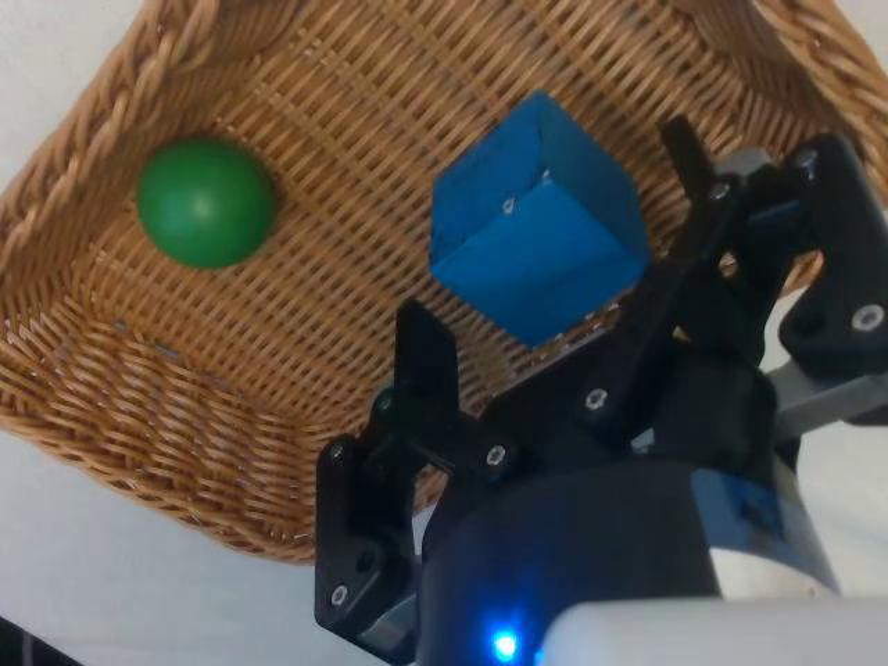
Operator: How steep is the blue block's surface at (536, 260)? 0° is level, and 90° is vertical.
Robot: 2°
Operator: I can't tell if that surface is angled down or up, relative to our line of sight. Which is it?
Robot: down
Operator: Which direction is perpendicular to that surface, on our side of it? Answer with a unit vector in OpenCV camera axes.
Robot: (-0.05, 0.72, -0.69)
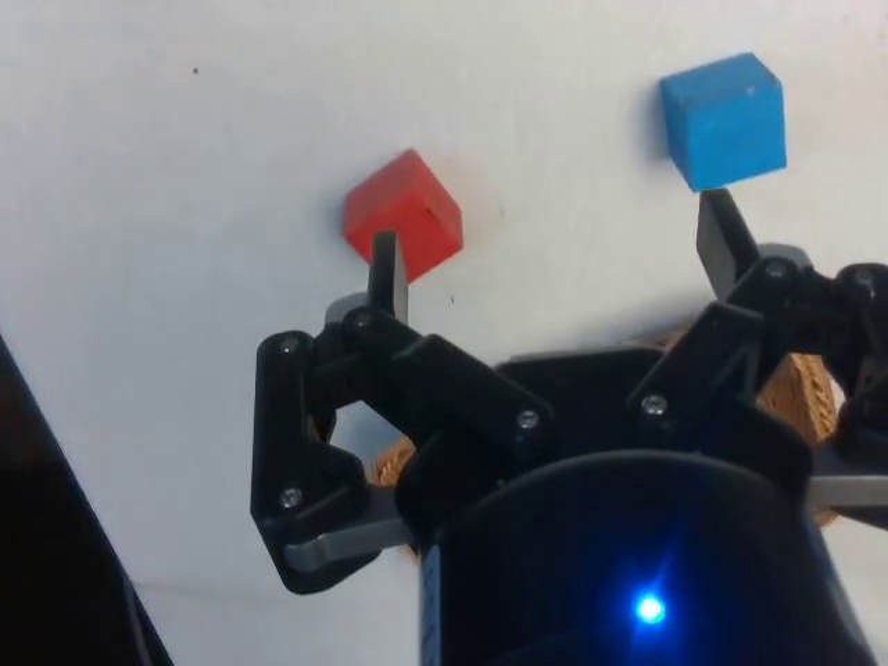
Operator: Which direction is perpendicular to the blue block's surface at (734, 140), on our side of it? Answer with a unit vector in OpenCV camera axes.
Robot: (0.03, 0.59, -0.81)
